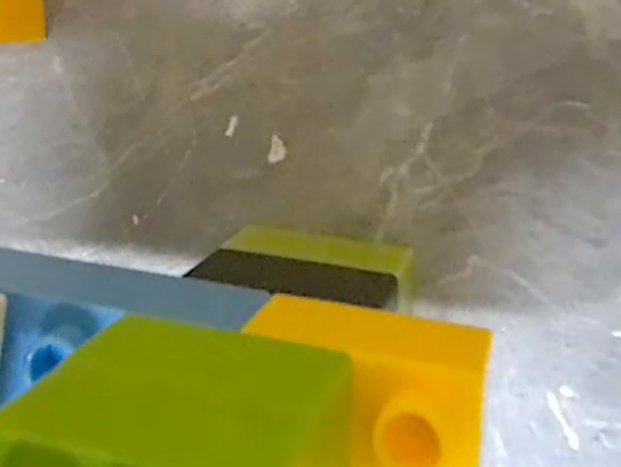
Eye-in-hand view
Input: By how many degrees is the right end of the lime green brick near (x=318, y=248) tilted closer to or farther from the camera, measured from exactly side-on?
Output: Closer by 16°.
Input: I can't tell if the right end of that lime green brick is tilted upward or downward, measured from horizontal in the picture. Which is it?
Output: Down.
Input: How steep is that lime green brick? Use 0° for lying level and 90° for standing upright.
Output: 6°.
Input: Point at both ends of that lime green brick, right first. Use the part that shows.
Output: (x=416, y=263) and (x=223, y=234)
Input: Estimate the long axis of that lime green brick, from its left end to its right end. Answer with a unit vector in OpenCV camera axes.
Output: [0.95, 0.12, -0.28]
